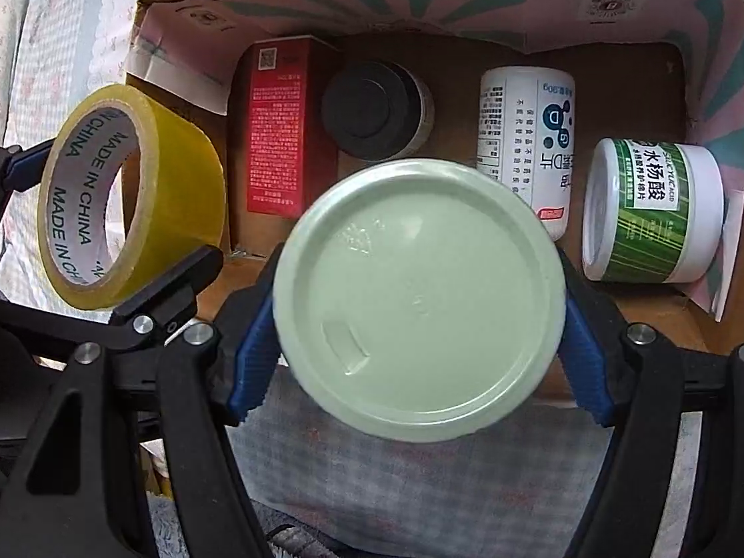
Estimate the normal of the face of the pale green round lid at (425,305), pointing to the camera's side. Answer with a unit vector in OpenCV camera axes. (-0.15, -0.02, -0.99)
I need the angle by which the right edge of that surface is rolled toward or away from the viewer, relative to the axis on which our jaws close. toward by 3°
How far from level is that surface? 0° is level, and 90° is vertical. 23°
